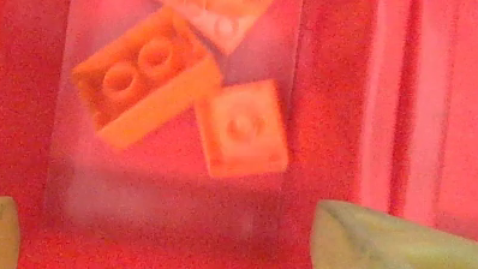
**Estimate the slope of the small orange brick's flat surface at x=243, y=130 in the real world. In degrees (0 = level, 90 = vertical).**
4°

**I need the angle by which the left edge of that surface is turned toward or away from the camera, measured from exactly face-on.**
4° toward the camera

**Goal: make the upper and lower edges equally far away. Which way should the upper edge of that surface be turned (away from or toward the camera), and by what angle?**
Turn it 10° away from the camera

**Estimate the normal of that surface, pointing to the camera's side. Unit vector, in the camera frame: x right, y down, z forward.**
(0.06, 0.18, -0.98)

